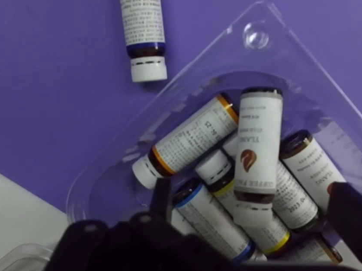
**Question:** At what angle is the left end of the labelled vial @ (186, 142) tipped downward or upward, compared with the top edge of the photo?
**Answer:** Down by 38 degrees.

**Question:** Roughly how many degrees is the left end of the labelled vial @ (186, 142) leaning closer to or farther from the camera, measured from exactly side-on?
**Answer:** Farther by 11 degrees.

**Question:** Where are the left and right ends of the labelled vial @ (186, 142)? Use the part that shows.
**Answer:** (137, 180) and (234, 105)

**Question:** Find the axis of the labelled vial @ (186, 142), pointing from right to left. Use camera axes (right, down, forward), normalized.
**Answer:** [-0.77, 0.61, 0.18]

